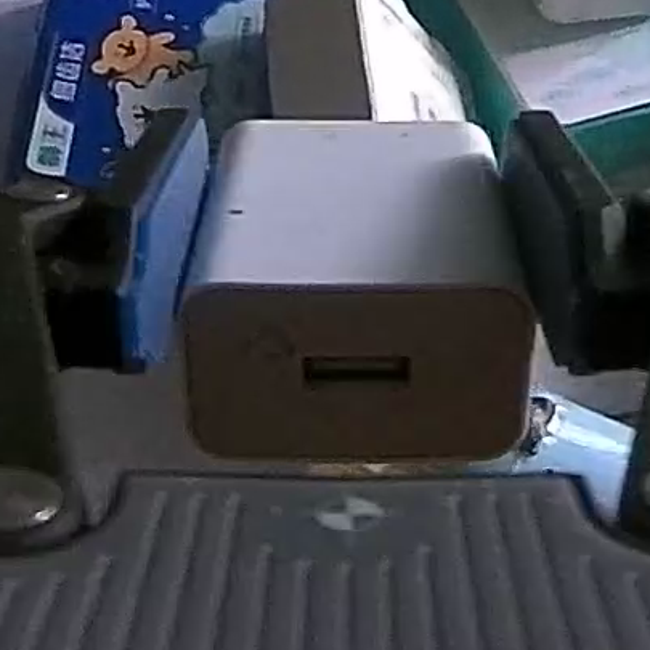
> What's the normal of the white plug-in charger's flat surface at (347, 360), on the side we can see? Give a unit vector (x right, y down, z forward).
x=-0.10, y=0.56, z=-0.82
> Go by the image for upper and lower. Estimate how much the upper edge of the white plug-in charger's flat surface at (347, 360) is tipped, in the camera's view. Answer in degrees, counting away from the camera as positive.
-36
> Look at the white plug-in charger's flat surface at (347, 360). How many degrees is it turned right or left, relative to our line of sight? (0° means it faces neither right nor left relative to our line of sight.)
6° left
